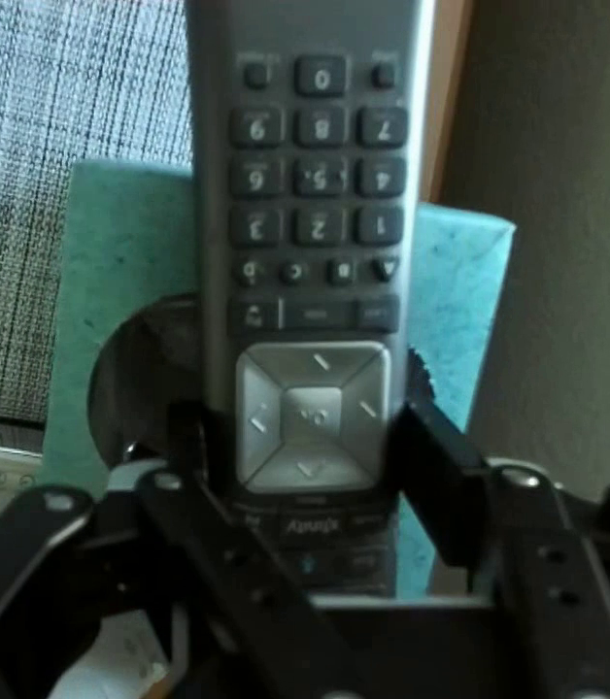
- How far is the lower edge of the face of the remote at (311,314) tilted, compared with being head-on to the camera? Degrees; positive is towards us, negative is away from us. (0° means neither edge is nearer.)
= -10
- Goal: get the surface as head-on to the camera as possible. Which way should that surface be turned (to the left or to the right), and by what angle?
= Turn it to the left by 11 degrees
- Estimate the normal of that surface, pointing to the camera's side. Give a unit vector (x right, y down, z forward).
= (0.19, 0.21, -0.96)
